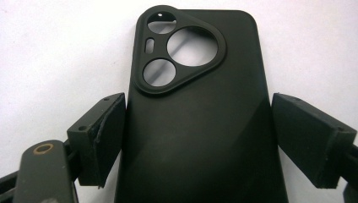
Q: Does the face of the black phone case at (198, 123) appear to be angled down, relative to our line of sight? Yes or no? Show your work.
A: Normal (right, down, forward): (-0.02, -0.33, -0.94)
Result: no
